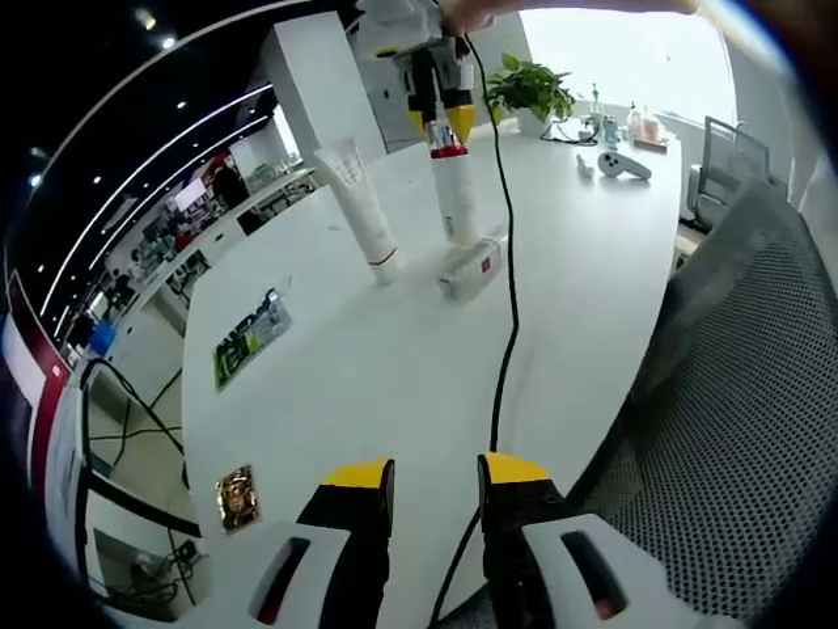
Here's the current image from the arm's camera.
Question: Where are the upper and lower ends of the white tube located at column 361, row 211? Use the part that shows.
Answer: column 331, row 143 and column 393, row 281

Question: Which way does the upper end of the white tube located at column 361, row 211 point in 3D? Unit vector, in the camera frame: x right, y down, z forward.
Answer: x=-0.30, y=-0.70, z=-0.65

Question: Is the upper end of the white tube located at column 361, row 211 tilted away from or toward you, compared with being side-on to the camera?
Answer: Toward me

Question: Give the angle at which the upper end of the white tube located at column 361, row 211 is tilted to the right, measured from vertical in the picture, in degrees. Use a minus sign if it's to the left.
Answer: -24

